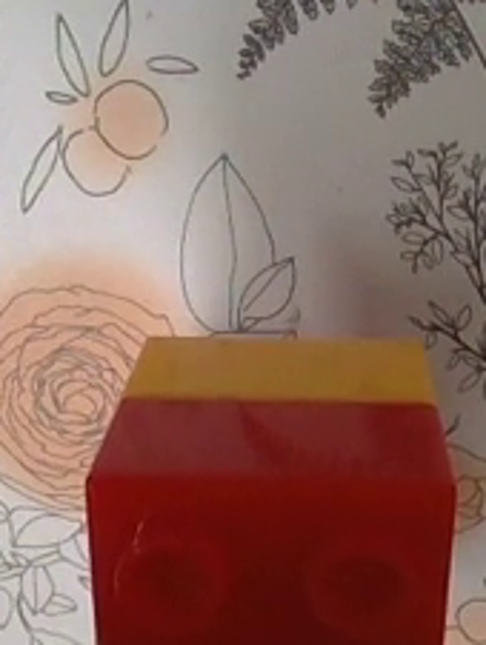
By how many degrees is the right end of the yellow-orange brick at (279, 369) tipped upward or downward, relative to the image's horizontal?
1° downward
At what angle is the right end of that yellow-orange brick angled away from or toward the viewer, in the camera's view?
4° away from the viewer
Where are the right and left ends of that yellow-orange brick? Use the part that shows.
(434, 373) and (124, 366)
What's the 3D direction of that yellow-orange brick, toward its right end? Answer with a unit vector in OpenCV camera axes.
x=1.00, y=0.02, z=0.03
